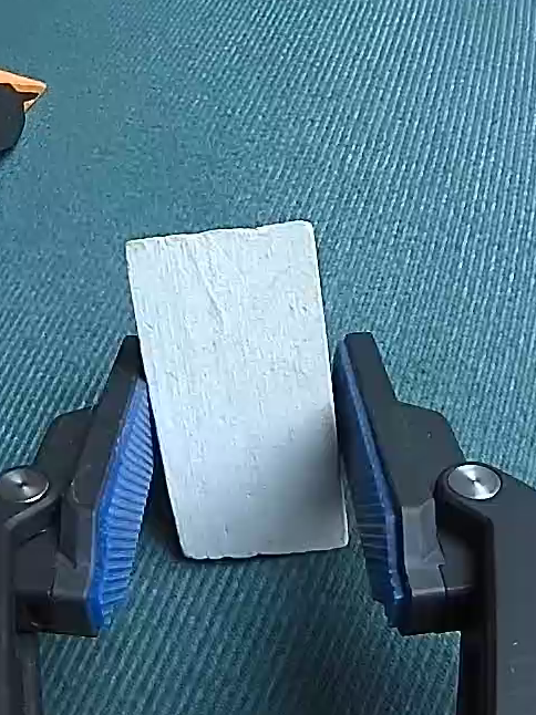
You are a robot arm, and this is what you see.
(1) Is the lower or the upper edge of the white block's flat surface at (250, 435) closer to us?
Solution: the upper edge
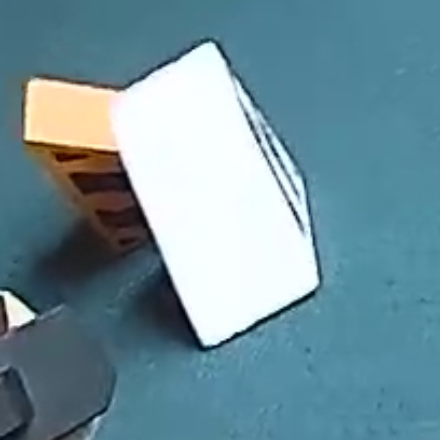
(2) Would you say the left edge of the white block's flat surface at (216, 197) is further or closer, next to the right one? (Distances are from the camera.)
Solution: further
